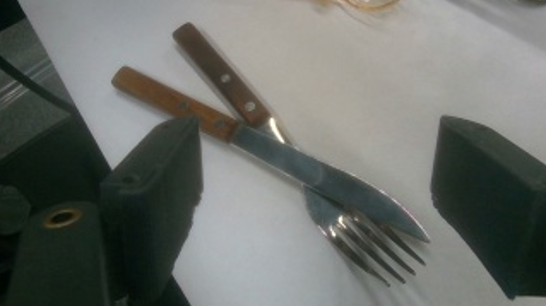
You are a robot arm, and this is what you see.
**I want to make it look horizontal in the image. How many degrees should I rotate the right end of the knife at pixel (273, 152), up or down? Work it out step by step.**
Ends: right (432, 233); left (117, 72)
Result: Turn it up by 27 deg

